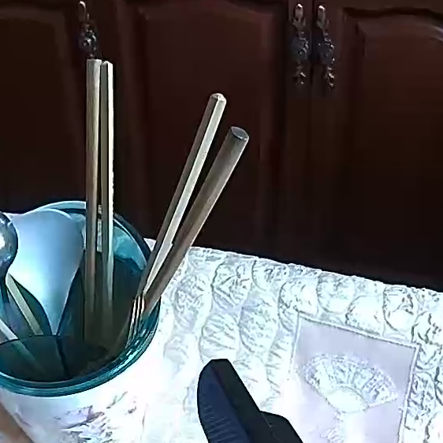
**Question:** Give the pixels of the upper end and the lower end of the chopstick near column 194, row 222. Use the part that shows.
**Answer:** column 241, row 129 and column 143, row 314

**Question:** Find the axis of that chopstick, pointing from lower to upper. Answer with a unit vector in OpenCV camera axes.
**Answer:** x=0.42, y=-0.71, z=-0.56

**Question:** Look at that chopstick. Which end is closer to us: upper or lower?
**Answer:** The upper end

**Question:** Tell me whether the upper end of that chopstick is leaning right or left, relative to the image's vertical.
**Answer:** Right

